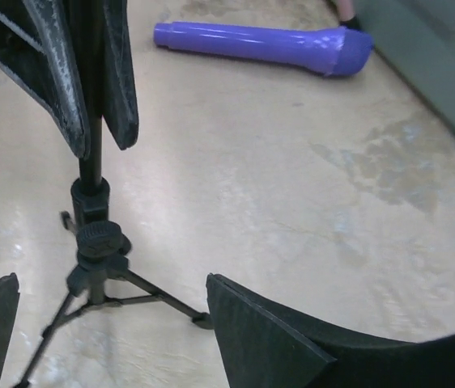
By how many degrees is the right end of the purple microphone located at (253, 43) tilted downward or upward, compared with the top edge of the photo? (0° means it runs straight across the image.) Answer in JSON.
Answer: {"direction": "down", "degrees": 7}
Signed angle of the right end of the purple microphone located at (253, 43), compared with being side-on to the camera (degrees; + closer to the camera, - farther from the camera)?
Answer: 5
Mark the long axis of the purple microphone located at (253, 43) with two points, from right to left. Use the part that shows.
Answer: (368, 57) and (154, 32)
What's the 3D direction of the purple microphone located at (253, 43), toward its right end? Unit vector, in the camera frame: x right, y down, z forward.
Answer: [0.96, 0.26, -0.05]
